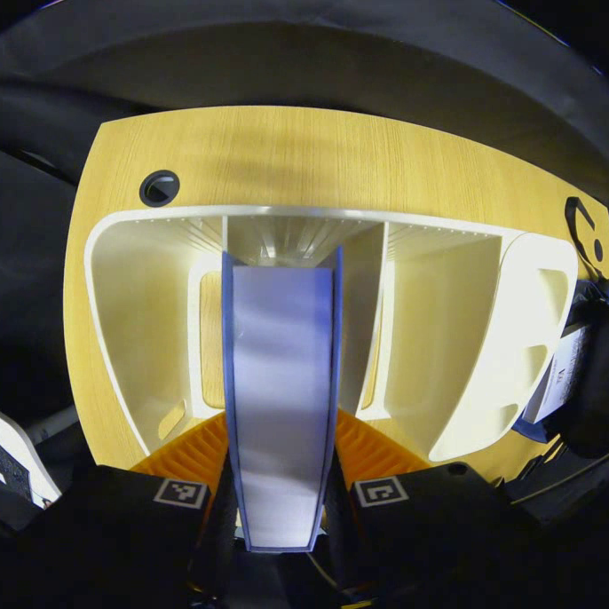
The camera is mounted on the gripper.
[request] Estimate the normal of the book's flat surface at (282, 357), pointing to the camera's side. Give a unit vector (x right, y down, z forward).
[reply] x=0.09, y=0.03, z=-1.00
